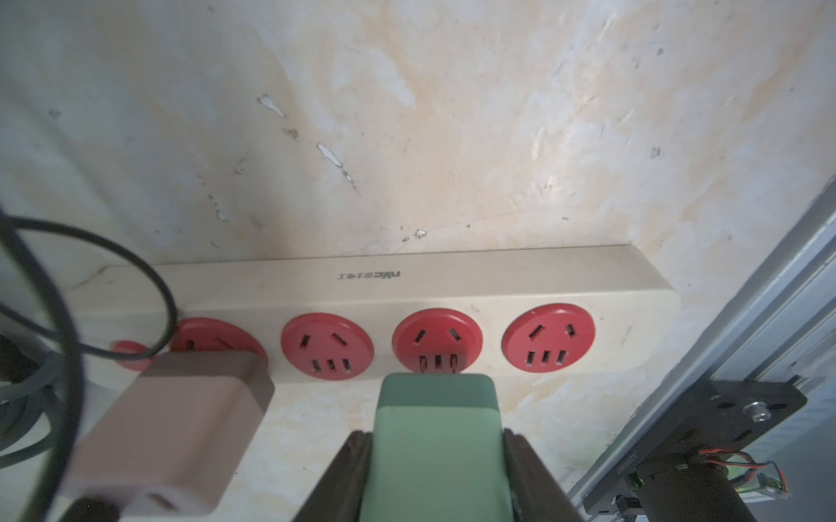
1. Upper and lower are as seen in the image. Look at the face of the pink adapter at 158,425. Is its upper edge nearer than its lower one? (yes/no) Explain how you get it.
Normal (right, down, forward): (-0.05, -0.81, -0.59)
Result: No
